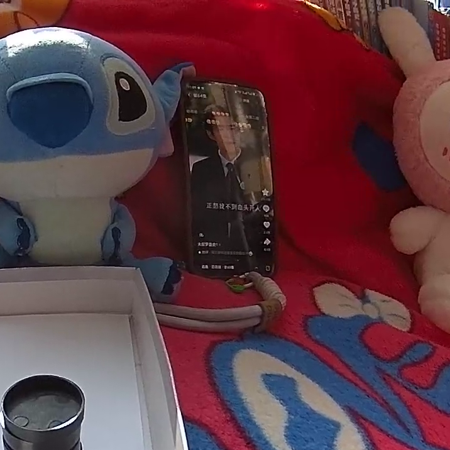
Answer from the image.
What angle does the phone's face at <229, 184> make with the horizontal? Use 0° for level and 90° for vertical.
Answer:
67°
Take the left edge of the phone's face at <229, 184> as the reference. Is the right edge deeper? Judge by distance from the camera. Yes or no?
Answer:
yes
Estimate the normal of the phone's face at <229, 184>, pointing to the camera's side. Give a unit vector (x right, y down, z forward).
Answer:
x=0.34, y=-0.03, z=-0.94
